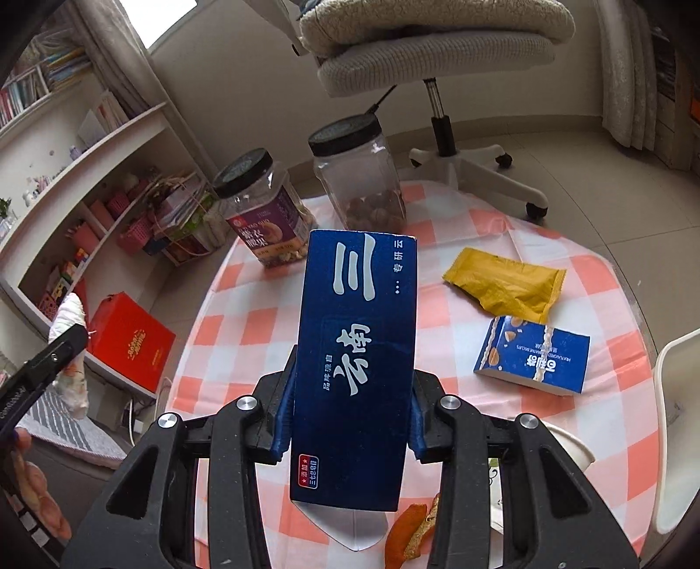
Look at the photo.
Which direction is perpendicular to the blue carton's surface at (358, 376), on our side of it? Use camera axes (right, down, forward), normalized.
(-0.04, -0.18, -0.98)
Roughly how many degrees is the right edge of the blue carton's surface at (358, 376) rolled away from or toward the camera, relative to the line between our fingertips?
Toward by 2°.
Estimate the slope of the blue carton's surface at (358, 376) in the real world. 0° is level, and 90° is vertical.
34°.
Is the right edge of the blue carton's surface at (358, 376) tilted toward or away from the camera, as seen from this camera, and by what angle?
Toward by 1°.
